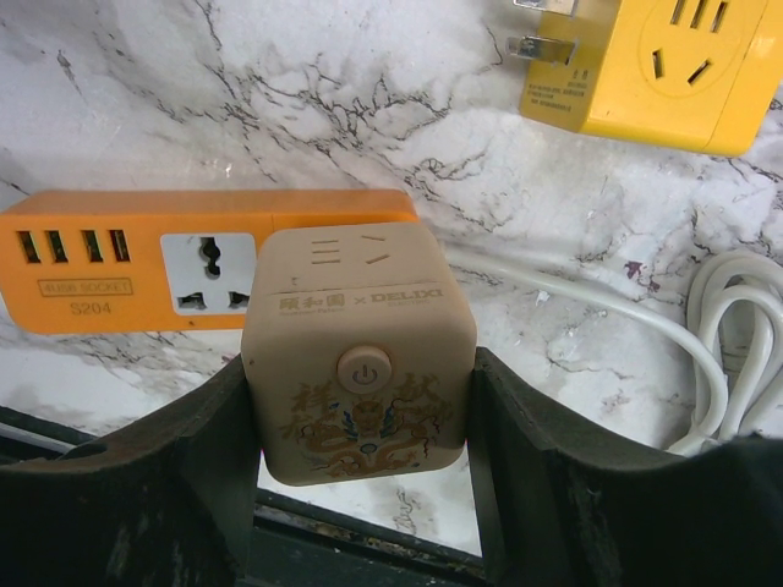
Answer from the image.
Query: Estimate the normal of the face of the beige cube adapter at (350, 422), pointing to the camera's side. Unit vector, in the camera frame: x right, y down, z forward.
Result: x=0.13, y=0.45, z=-0.88
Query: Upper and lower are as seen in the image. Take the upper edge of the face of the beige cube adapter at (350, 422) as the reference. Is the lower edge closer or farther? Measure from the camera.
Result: farther
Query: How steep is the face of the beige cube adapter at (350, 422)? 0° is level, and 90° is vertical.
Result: 2°
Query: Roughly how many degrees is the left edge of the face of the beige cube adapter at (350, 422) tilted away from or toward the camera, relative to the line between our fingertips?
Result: 8° toward the camera
